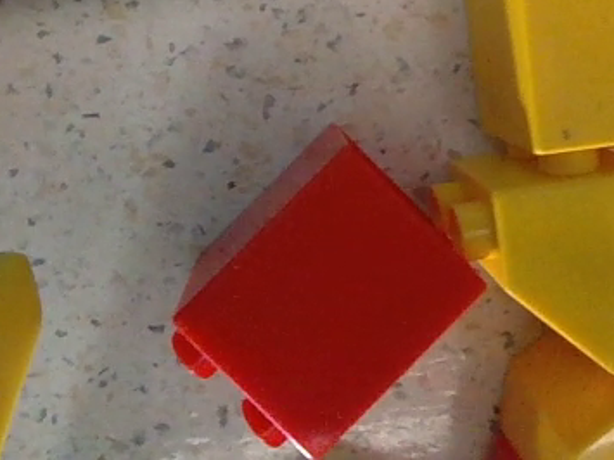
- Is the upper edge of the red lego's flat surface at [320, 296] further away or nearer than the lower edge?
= nearer
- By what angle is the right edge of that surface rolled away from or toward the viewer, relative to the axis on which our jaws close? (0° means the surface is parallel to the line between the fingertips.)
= 3 degrees away
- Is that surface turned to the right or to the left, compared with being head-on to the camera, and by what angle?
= 2 degrees right
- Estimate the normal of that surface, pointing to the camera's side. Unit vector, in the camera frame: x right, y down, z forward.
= [0.02, 0.24, -0.97]
